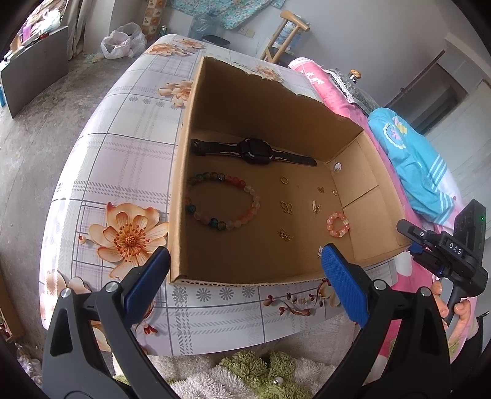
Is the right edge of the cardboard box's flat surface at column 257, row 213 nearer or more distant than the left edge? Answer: more distant
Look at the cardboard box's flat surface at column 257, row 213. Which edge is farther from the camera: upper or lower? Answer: upper
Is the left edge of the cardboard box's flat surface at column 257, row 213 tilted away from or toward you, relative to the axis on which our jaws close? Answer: toward
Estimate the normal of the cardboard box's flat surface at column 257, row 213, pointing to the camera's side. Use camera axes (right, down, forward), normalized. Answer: (0.41, -0.41, -0.81)
